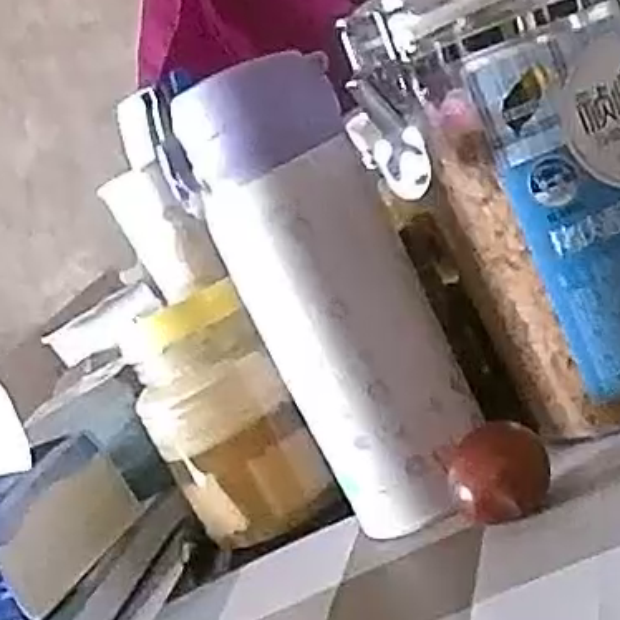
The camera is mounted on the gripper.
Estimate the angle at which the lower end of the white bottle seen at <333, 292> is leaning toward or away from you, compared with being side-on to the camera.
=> 6 degrees away
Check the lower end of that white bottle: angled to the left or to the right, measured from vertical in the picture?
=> Right
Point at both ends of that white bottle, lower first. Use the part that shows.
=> <431, 521> and <244, 62>
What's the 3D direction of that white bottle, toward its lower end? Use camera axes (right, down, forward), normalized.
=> [0.41, 0.91, 0.11]
